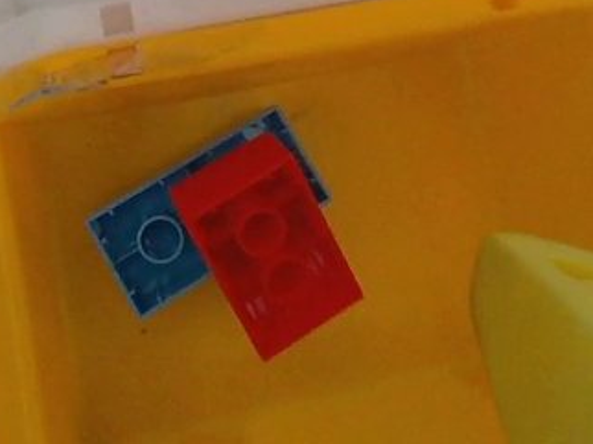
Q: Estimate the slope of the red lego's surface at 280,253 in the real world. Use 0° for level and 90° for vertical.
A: 15 deg.
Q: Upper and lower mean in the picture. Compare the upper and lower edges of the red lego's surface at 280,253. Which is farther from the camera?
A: Lower.
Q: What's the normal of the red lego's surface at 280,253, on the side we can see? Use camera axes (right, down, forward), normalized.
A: [0.30, 0.32, -0.90]
